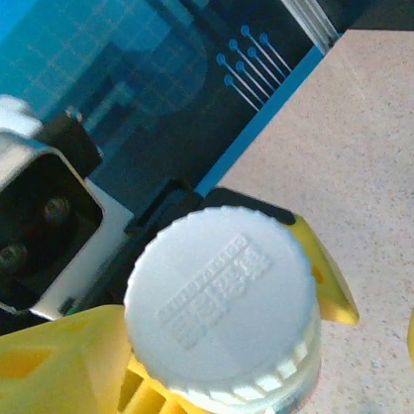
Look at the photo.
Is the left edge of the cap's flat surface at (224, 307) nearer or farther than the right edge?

Farther

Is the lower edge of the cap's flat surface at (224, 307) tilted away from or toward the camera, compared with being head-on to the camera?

Toward

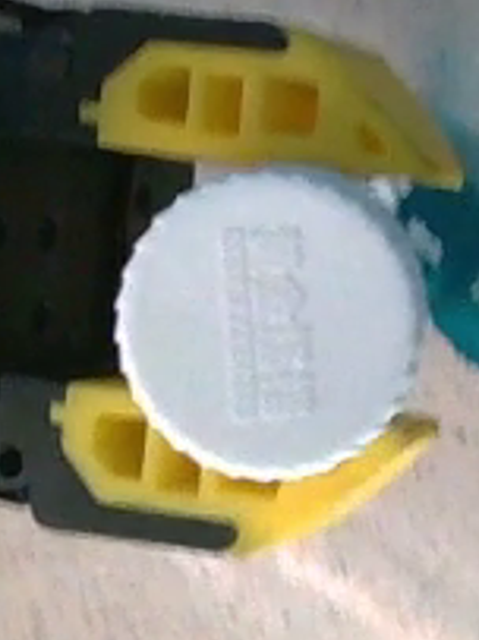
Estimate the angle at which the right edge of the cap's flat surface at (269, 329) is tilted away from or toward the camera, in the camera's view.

Toward by 7°

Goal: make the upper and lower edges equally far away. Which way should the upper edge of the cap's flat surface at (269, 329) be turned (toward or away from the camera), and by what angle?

Turn it away from the camera by 6°

